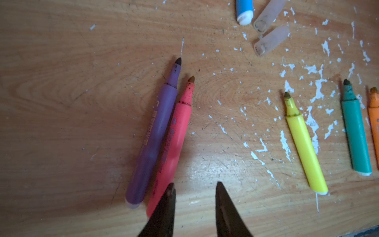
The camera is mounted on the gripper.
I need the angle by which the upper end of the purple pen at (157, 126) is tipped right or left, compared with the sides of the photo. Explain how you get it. Ends: upper (180, 57); lower (131, 208)
Result: right by 18 degrees
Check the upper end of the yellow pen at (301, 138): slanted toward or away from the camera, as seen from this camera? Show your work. Ends: upper (286, 91); lower (320, 194)
Axis, lower to upper (right, down, forward): [-0.41, -0.90, -0.13]
Result: toward
